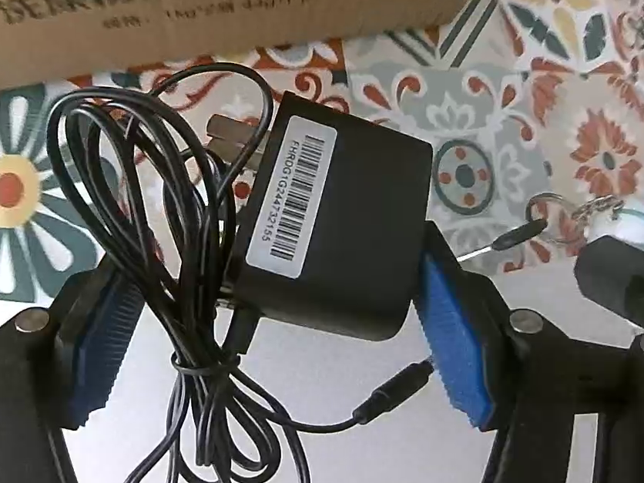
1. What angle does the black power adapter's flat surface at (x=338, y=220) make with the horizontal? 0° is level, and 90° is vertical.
6 degrees
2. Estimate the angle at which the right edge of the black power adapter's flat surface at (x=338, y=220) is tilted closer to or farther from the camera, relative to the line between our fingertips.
11 degrees farther
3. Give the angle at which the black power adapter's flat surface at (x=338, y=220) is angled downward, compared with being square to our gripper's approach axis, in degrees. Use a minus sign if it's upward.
-42
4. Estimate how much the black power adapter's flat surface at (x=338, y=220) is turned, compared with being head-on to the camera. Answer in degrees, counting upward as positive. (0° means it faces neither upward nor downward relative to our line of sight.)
13
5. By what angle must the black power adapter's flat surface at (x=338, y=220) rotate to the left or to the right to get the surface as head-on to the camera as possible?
turn it 19 degrees left
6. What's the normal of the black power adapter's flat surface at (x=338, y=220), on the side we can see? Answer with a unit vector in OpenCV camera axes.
[0.29, -0.18, -0.94]
